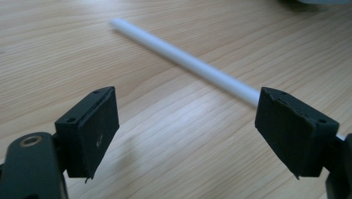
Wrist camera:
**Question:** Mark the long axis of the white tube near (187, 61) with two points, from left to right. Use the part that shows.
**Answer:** (111, 20) and (260, 100)

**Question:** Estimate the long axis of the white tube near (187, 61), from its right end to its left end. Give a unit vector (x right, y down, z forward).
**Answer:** [-0.85, -0.50, 0.16]

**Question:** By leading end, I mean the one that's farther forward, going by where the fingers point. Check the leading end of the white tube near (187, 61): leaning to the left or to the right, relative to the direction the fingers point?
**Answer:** to the left

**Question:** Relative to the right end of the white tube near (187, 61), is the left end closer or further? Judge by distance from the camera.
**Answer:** further

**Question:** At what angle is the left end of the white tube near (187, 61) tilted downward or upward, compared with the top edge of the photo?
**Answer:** upward by 28°

